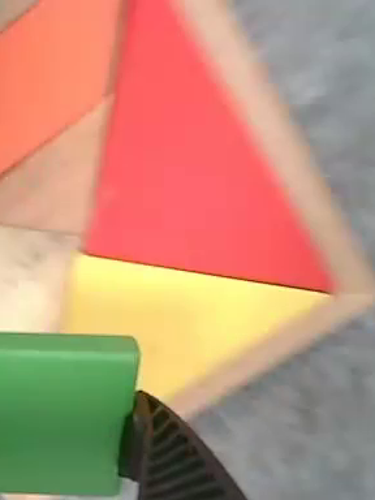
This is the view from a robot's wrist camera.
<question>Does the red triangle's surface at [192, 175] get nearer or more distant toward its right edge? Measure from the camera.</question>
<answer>More distant</answer>
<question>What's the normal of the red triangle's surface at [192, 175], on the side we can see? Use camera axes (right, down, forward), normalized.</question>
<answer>(0.30, 0.20, -0.93)</answer>
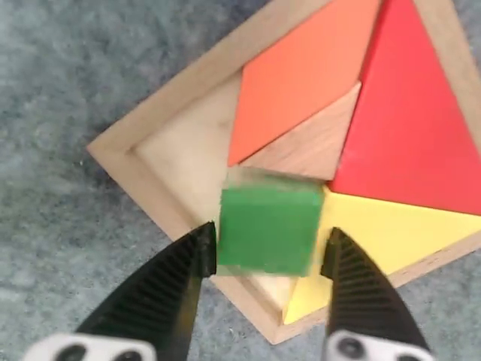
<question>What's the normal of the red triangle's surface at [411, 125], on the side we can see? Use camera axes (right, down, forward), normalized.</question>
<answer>(0.00, 0.40, -0.92)</answer>
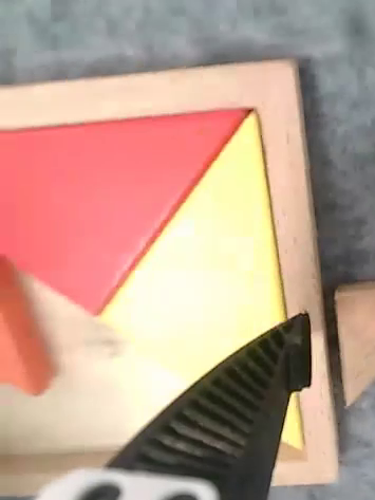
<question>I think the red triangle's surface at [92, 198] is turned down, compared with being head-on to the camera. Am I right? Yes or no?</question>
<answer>Yes</answer>
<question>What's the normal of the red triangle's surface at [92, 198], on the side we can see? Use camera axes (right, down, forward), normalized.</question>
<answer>(-0.36, 0.31, -0.88)</answer>
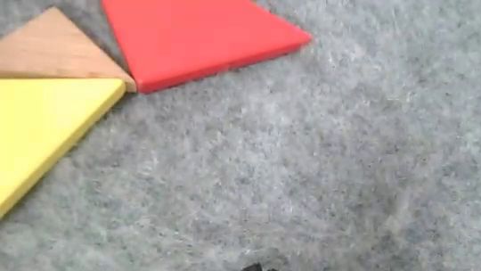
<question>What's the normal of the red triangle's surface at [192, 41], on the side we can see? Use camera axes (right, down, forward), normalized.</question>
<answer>(0.18, -0.33, -0.93)</answer>
